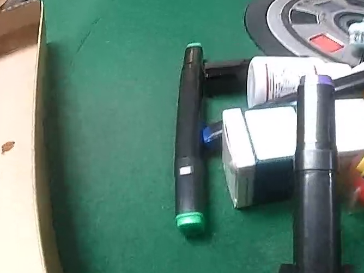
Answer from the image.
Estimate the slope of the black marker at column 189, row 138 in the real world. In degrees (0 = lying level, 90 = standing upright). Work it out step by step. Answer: Ends: upper column 194, row 43; lower column 191, row 235
Axis, lower to upper (right, down, forward): [0.02, -0.74, 0.67]
Up: [-0.11, -0.68, -0.72]
Result: 1 degree
